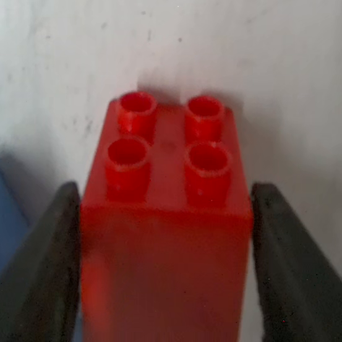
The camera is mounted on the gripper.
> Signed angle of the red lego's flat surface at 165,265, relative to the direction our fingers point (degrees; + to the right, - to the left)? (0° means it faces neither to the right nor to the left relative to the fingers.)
-3
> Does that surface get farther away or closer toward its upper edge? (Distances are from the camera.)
closer
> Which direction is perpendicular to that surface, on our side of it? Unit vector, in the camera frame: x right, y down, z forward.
(-0.02, 0.63, -0.78)
